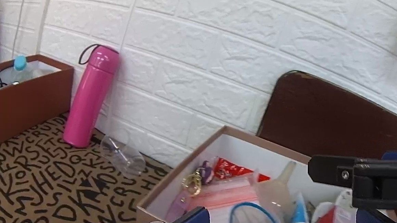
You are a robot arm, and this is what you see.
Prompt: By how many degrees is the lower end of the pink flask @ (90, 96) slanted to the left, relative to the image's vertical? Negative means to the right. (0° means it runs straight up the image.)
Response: 20

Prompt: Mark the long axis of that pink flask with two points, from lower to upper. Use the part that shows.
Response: (74, 146) and (111, 48)

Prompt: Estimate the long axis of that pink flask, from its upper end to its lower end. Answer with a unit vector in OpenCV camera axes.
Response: (-0.43, 0.90, 0.06)

